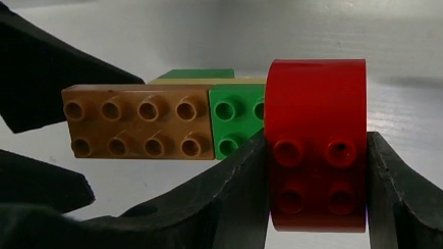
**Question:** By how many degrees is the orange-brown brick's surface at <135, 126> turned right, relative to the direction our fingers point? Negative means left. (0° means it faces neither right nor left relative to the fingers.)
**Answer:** -2

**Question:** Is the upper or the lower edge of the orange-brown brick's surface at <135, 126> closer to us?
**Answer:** Upper

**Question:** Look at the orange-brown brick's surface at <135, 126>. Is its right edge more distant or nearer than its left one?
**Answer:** Nearer

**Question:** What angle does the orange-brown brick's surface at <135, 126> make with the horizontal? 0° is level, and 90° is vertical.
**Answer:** 18°

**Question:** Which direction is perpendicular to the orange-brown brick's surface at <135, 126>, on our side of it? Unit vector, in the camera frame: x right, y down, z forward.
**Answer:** x=-0.31, y=0.27, z=-0.91

